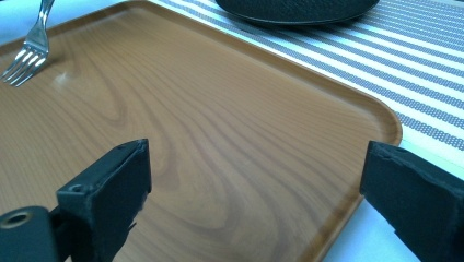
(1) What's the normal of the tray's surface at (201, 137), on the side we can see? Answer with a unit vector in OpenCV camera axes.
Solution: (-0.06, -0.65, -0.75)
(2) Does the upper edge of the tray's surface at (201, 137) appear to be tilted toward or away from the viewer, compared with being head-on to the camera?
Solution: Away
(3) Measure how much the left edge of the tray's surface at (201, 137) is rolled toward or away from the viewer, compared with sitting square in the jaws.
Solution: 4 deg away
